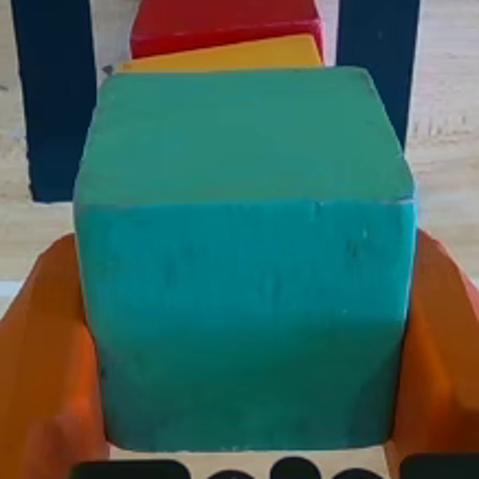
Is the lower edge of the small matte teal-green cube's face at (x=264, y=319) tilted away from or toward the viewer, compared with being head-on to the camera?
away from the viewer
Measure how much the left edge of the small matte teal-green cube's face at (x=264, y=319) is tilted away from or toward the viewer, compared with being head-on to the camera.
4 deg toward the viewer
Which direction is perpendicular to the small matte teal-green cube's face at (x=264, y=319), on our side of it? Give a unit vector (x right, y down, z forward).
[0.04, 0.50, -0.86]
